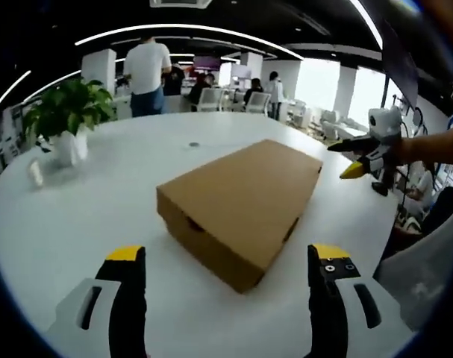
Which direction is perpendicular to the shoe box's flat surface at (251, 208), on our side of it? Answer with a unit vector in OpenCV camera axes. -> (0.10, -0.81, -0.57)
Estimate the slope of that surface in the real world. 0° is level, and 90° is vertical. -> 1°
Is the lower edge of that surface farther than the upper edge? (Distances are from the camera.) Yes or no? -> no
